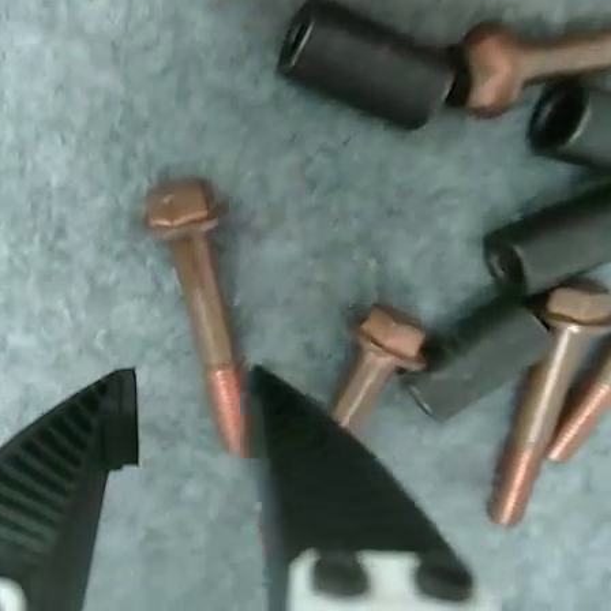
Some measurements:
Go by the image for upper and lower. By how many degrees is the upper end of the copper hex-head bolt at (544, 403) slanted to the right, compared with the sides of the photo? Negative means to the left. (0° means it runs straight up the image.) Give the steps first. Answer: Ends: upper (591, 282); lower (497, 523)
Result: 21
